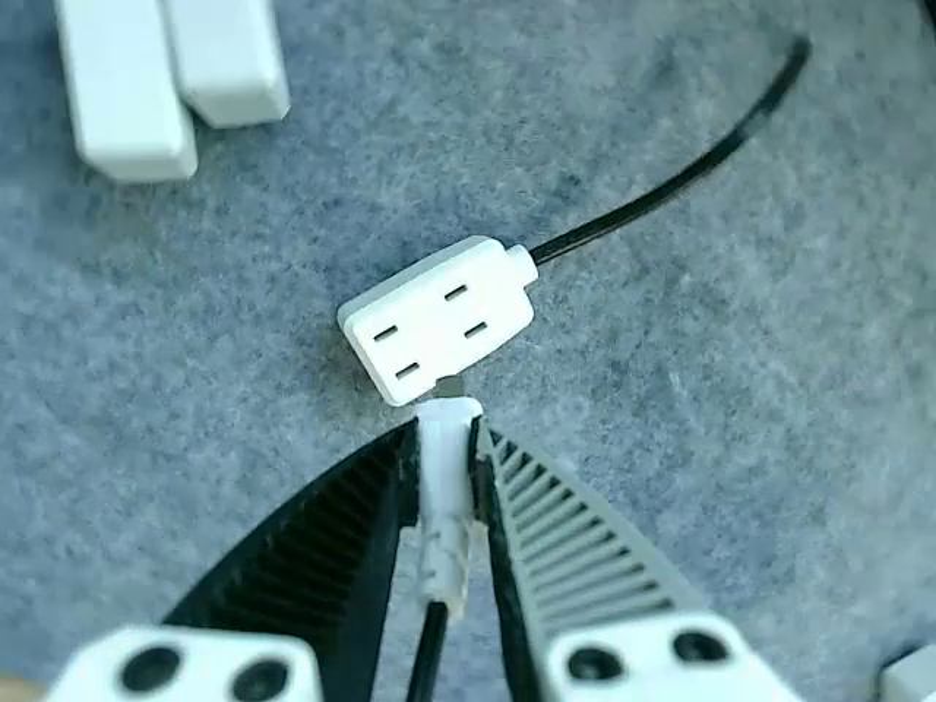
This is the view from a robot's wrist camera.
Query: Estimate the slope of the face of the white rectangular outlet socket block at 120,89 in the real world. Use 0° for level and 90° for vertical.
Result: 4°.
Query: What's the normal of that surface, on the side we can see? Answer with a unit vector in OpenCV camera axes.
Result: x=0.21, y=0.19, z=-0.96
